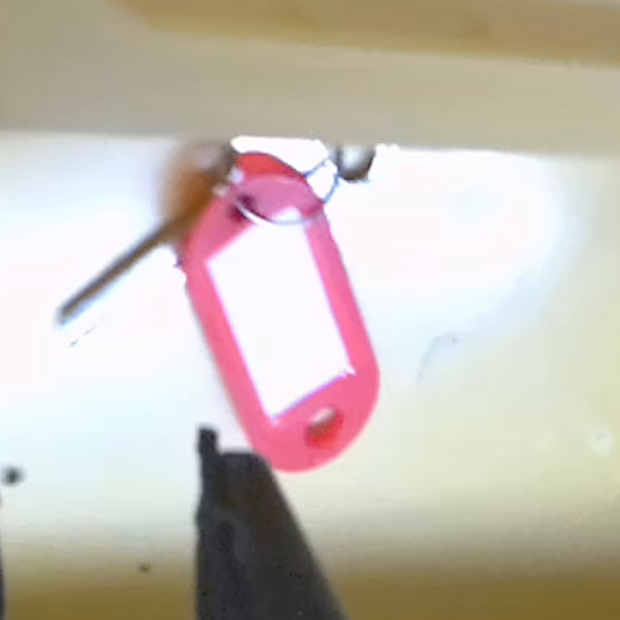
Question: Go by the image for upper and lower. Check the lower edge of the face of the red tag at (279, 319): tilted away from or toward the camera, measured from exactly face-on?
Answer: Away

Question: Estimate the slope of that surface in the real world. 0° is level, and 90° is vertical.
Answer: 5 deg

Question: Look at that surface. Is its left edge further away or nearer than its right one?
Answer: Nearer

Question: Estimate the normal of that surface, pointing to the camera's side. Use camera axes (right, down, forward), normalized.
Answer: (0.36, 0.49, -0.79)

